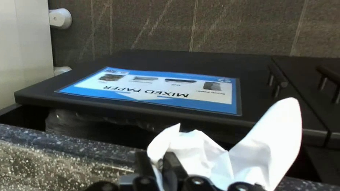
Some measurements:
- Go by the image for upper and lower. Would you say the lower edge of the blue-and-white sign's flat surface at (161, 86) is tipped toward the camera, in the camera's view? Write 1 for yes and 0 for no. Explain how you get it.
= Normal (right, down, forward): x=0.08, y=-0.95, z=-0.29
Result: 1
